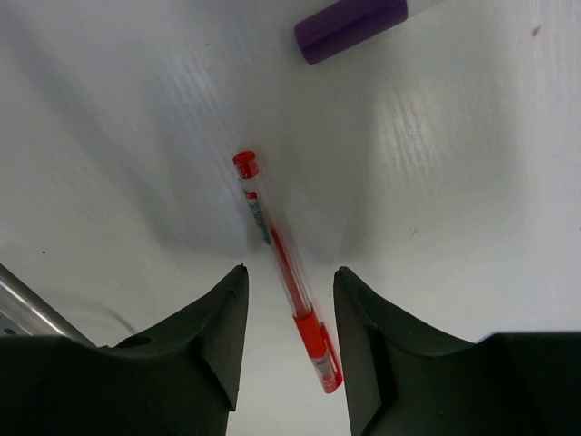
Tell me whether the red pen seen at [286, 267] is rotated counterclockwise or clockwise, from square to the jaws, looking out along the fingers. counterclockwise
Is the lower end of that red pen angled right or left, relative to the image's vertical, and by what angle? right by 22 degrees
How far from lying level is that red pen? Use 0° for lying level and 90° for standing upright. 2 degrees
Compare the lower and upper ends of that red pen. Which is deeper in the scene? the lower end
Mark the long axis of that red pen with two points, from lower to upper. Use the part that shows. [337, 390] and [239, 152]
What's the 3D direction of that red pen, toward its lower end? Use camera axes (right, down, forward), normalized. (0.30, 0.82, 0.49)
